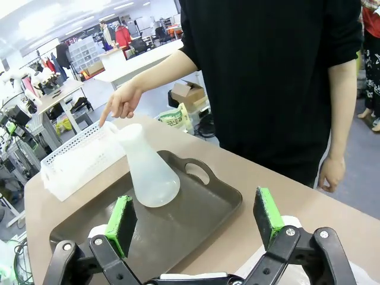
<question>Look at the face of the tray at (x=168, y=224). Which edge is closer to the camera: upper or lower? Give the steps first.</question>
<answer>Normal (right, down, forward): x=-0.27, y=-0.77, z=-0.58
Result: The lower edge.</answer>
